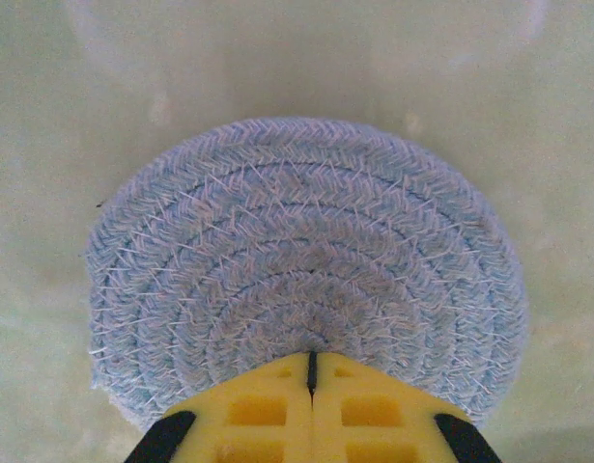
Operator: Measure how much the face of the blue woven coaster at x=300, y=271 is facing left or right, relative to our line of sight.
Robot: 0°
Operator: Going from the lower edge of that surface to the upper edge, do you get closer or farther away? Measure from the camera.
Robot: closer
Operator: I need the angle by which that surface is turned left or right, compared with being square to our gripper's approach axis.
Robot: right by 3°
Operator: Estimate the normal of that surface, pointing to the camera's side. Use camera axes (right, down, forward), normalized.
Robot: [0.00, 0.33, -0.94]
